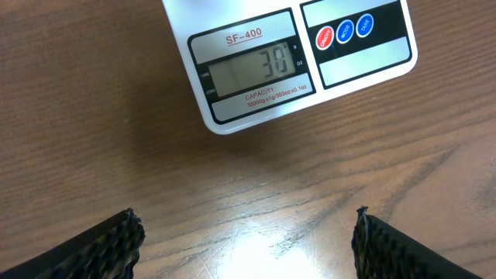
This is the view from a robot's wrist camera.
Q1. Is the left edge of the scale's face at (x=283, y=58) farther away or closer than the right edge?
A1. closer

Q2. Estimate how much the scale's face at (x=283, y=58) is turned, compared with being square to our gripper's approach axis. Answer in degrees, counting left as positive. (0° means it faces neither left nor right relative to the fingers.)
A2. -8

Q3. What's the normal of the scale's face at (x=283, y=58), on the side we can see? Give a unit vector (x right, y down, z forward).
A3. (0.13, 0.08, -0.99)

